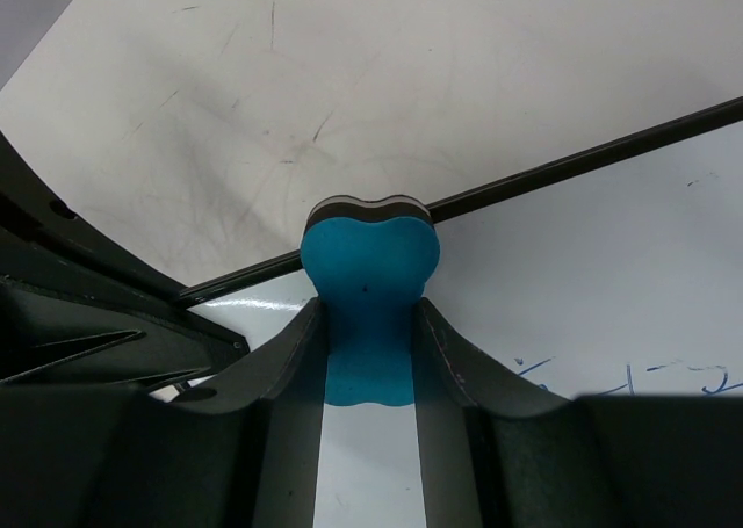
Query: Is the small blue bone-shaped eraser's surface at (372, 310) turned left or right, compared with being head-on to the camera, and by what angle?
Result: 0 degrees
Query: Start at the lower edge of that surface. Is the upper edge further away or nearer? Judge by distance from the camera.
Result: nearer
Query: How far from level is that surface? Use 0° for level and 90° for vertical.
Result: 39 degrees
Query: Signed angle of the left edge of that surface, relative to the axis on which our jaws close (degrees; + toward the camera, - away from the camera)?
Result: 1
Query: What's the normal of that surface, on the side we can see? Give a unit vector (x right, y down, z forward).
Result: (0.00, 0.49, -0.87)
